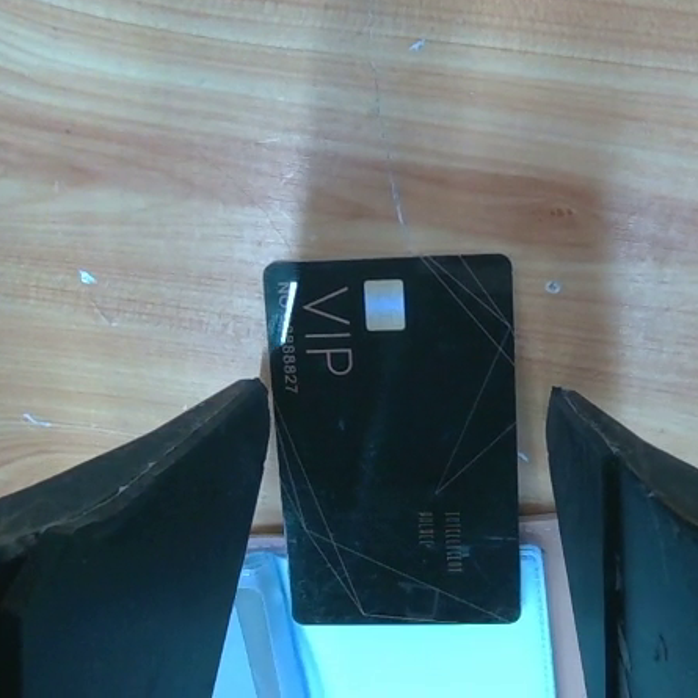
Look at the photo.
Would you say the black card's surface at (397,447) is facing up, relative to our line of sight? no
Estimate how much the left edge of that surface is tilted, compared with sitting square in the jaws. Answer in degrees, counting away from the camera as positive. 2
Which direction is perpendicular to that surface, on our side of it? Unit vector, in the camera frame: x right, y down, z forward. x=-0.17, y=0.19, z=-0.97
